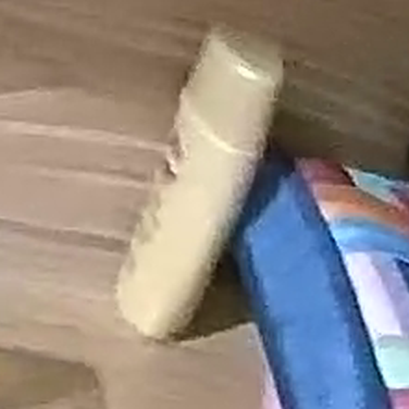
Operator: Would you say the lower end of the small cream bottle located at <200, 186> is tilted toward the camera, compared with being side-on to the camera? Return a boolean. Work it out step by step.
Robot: Ends: lower <141, 334>; upper <252, 35>
Axis, upper to lower (right, down, forward): [-0.33, 0.82, 0.47]
Result: false
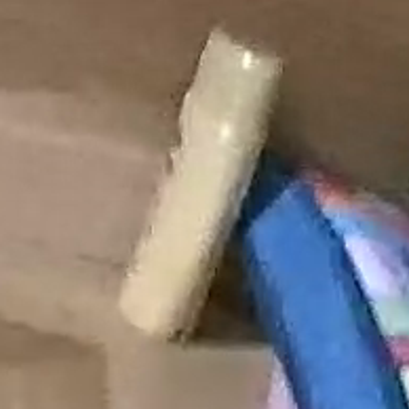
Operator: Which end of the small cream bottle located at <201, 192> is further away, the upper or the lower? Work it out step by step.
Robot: Ends: upper <250, 43>; lower <147, 340>
Axis, lower to upper (right, down, forward): [0.35, -0.88, -0.31]
Result: lower
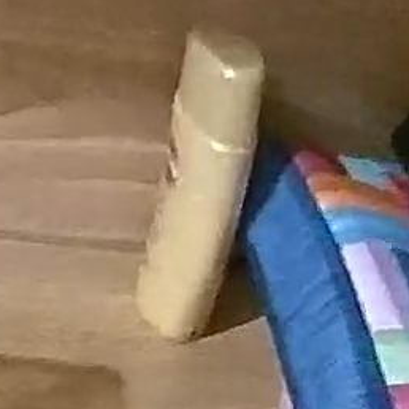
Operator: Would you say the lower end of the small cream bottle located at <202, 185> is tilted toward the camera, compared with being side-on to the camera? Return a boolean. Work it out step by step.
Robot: Ends: lower <164, 335>; upper <230, 33>
Axis, upper to lower (right, down, forward): [-0.23, 0.83, 0.50]
Result: false
